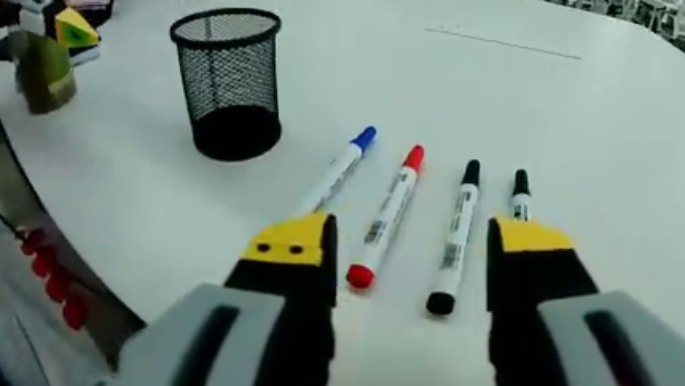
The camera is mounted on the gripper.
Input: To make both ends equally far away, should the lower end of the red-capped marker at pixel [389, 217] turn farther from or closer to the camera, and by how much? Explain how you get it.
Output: Ends: lower [355, 287]; upper [421, 146]
Axis, upper to lower (right, down, forward): x=-0.43, y=0.65, z=-0.63
Result: Turn it farther from the camera by 42 degrees
